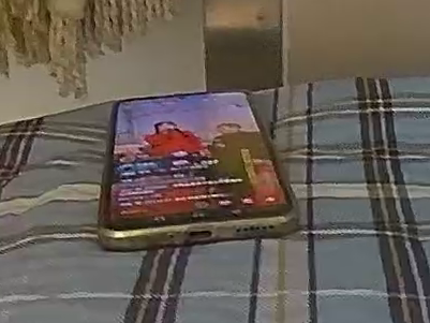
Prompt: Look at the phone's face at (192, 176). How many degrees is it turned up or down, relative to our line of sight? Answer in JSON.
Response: {"direction": "up", "degrees": 66}

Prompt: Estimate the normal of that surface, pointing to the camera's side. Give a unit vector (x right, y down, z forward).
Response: (-0.05, -0.92, -0.39)

